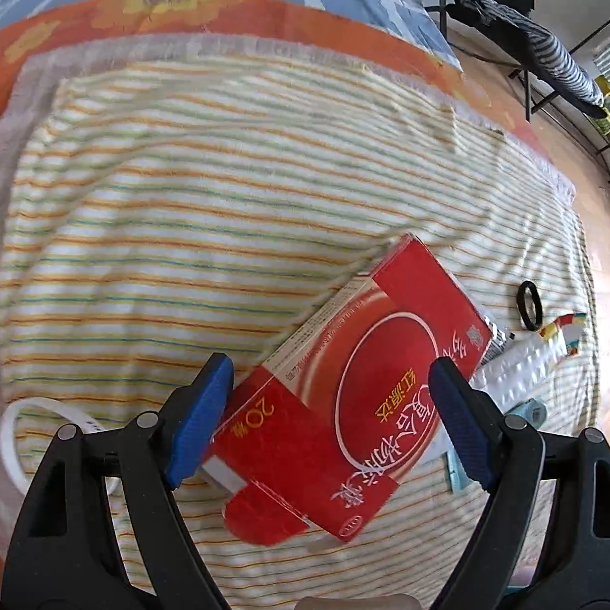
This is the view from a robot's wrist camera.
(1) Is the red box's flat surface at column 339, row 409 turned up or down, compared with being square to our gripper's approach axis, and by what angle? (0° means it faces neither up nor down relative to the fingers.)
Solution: up by 34°
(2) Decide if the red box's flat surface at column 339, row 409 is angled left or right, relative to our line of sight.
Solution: right
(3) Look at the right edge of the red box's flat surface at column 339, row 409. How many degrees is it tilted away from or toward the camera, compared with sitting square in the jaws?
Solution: away from the camera by 19°
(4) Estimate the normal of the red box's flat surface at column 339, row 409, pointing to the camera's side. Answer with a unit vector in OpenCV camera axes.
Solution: (0.27, -0.22, -0.94)
